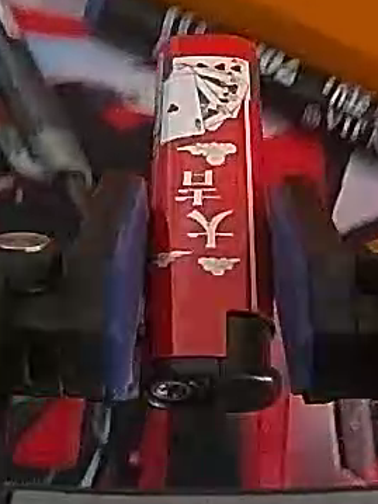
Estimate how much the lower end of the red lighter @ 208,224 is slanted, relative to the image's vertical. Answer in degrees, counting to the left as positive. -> 0
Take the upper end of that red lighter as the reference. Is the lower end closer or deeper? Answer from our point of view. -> closer
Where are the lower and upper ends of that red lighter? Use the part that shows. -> 207,412 and 208,35
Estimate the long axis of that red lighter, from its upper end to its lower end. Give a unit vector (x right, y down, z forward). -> [-0.01, 0.76, -0.65]
